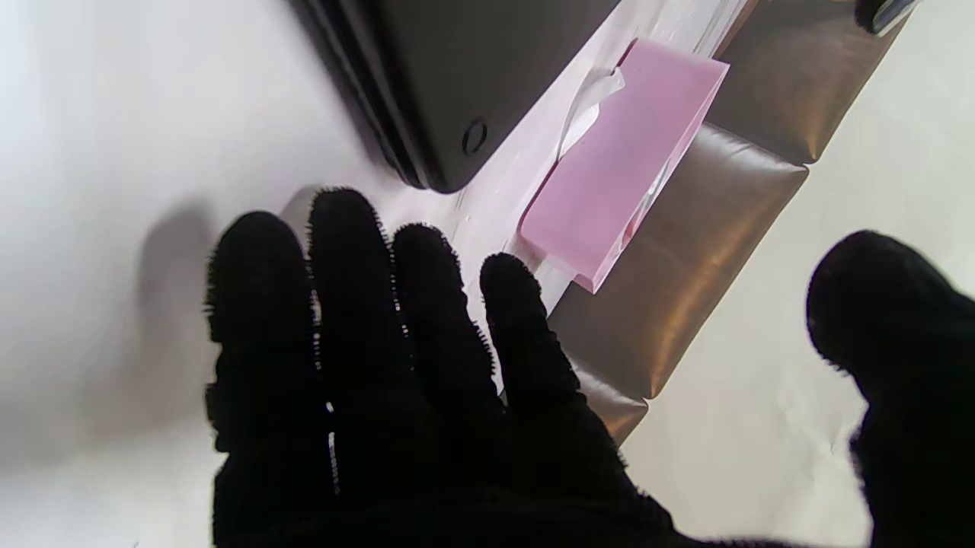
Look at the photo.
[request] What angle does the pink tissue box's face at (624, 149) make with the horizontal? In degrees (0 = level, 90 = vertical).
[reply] 88 degrees
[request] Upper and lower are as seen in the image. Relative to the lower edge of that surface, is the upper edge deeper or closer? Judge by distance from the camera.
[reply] Deeper
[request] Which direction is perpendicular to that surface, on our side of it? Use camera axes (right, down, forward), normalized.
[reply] x=-0.31, y=-0.17, z=-0.94
